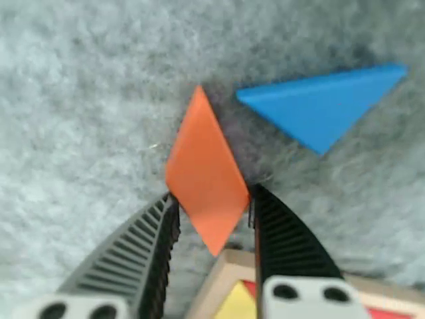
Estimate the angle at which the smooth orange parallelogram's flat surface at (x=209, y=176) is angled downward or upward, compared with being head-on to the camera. 37° down
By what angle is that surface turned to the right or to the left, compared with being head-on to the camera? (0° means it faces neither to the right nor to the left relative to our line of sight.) 3° left
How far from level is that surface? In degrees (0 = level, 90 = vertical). 0°
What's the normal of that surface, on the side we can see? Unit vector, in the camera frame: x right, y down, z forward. [-0.03, 0.56, -0.83]
